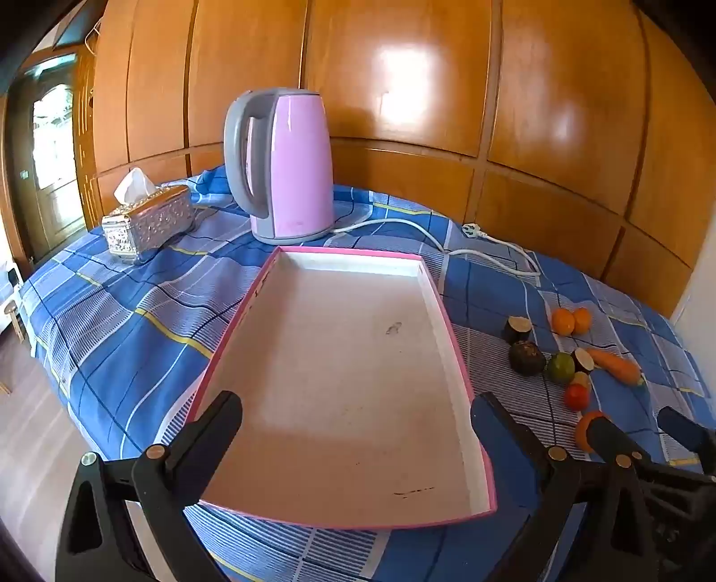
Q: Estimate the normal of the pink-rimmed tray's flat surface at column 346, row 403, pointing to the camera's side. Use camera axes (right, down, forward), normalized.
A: [0.07, -0.83, -0.56]
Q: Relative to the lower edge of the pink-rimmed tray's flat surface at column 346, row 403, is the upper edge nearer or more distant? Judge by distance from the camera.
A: More distant.
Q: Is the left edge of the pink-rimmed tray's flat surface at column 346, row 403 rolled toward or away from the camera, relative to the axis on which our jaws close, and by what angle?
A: 3 degrees toward the camera.
